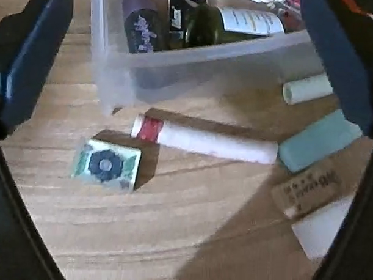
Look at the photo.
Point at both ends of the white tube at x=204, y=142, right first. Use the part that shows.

x=277, y=155 and x=133, y=124

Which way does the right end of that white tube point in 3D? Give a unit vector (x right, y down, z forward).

x=0.97, y=0.25, z=0.07

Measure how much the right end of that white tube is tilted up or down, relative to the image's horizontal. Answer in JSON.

{"direction": "down", "degrees": 12}

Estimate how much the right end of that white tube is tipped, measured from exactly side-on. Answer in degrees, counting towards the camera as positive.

-7

